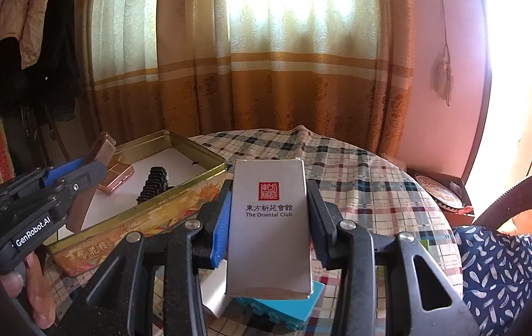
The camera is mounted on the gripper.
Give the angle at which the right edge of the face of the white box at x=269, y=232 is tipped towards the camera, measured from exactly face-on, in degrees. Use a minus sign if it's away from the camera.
4

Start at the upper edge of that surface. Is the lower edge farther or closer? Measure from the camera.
closer

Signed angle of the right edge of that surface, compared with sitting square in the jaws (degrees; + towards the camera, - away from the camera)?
4

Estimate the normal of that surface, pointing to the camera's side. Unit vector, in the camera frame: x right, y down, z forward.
[-0.08, -0.51, -0.86]

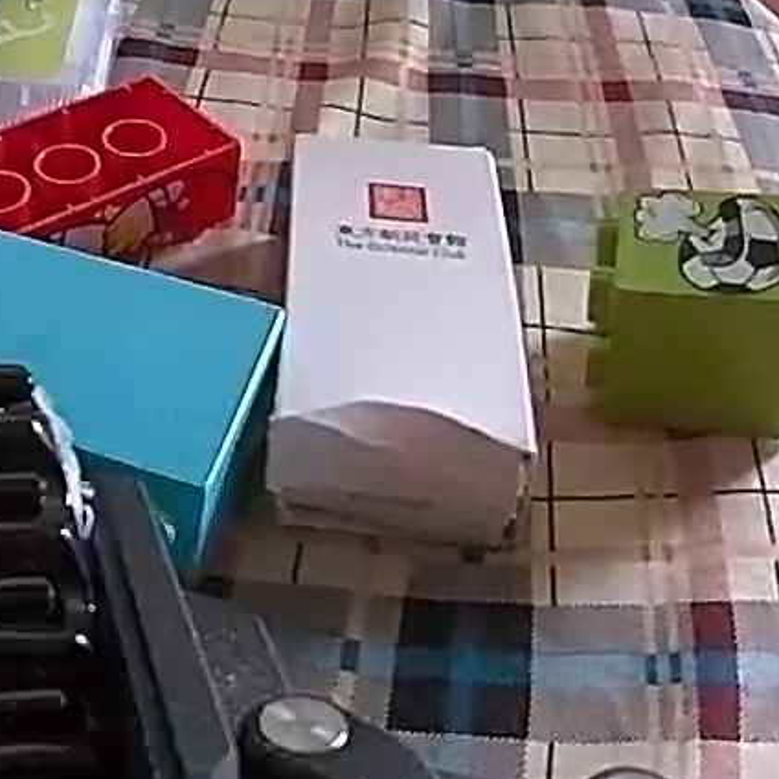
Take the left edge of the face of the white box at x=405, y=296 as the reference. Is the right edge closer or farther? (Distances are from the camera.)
farther

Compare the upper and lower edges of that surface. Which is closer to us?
the lower edge

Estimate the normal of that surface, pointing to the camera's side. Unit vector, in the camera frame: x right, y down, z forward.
[0.18, -0.69, -0.70]

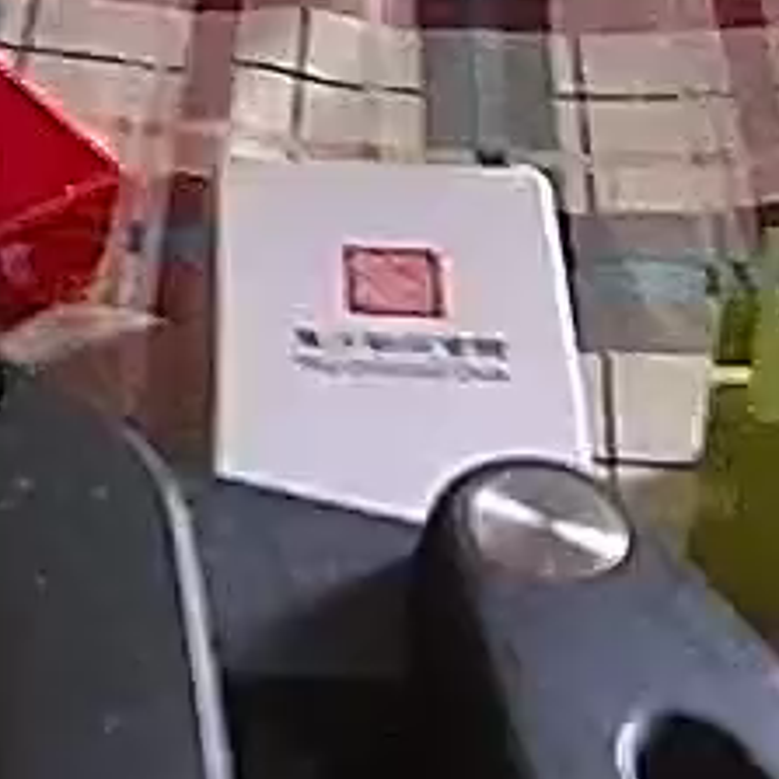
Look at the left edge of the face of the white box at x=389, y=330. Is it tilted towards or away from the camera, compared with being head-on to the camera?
towards the camera

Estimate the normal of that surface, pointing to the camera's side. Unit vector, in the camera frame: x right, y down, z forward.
[0.22, -0.69, -0.68]

